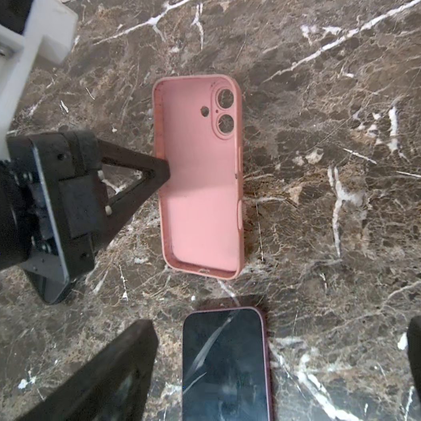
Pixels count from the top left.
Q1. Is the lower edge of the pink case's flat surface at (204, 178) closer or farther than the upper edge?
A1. Farther.

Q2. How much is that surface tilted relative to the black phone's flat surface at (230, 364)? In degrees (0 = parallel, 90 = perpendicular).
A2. 23 deg.

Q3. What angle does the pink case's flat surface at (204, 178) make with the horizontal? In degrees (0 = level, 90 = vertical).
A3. 25 deg.

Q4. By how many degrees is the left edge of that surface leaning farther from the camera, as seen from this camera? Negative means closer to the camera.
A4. 32

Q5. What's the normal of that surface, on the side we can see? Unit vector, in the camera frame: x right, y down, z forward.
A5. x=-0.51, y=0.23, z=-0.83

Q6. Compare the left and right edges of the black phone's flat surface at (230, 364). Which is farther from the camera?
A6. The left edge.

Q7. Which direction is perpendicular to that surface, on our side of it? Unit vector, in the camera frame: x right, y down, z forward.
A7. x=-0.50, y=-0.17, z=-0.85

